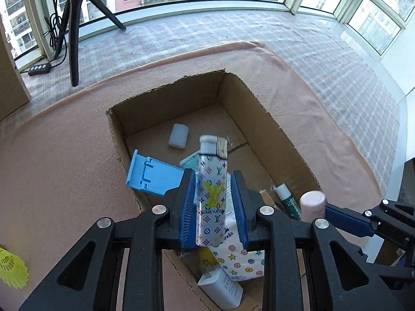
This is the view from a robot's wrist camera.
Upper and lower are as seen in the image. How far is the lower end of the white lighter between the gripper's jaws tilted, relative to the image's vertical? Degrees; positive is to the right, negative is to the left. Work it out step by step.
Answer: Ends: lower [210, 247]; upper [213, 135]
Result: -2
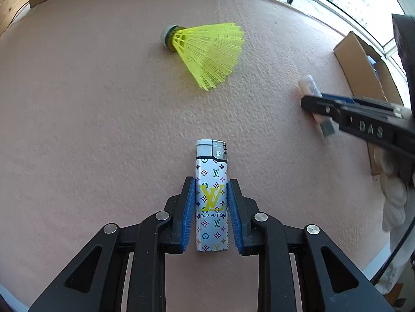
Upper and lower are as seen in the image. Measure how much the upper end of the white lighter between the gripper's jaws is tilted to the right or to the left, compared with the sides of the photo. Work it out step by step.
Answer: Ends: upper [211, 139]; lower [212, 251]
Result: 1 deg to the left
